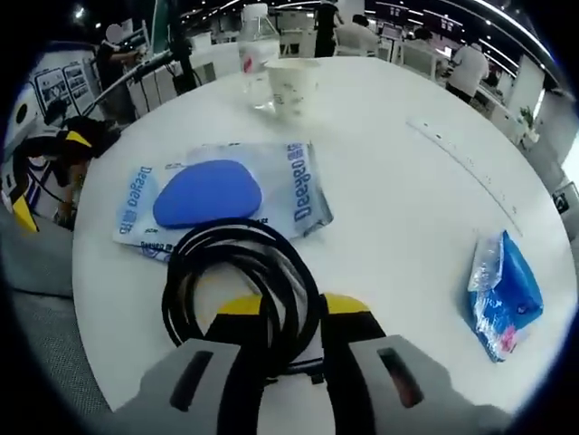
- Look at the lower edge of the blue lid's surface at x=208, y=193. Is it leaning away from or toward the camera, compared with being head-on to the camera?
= toward
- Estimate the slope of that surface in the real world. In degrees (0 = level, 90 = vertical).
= 4 degrees
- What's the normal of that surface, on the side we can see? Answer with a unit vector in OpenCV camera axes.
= [-0.04, -0.48, -0.88]
